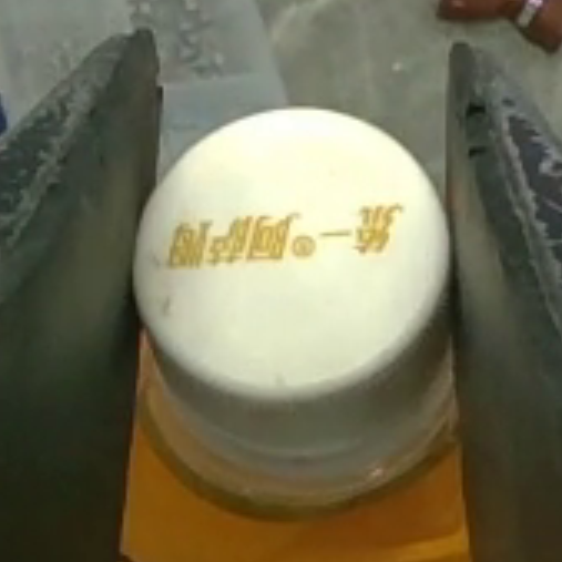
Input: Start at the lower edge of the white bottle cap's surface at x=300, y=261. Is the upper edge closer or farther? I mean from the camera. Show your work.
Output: Normal (right, down, forward): [-0.05, -0.38, -0.93]
Result: Farther
